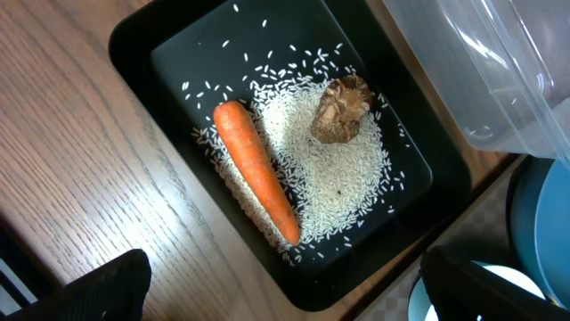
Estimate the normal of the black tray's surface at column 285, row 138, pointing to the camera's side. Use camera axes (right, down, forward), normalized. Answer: [0.11, 0.05, -0.99]
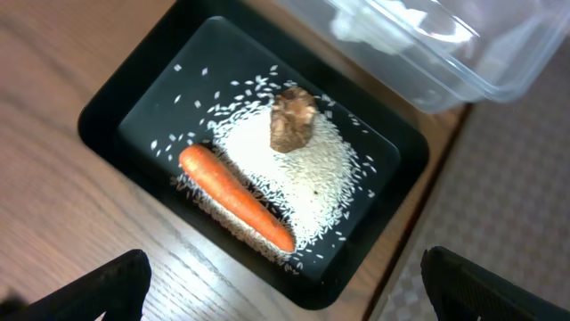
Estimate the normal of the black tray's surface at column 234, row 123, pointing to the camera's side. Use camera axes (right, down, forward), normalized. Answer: [0.04, -0.09, -1.00]
